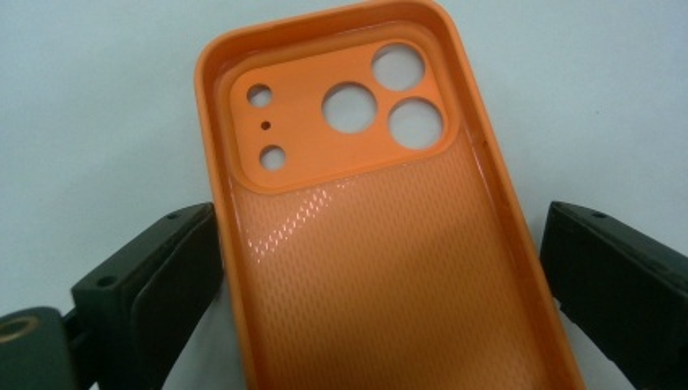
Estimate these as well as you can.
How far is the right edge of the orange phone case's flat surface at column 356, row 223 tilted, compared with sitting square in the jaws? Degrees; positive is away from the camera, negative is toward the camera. 1
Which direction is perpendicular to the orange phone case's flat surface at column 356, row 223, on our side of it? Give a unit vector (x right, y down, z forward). (0.01, -0.19, -0.98)
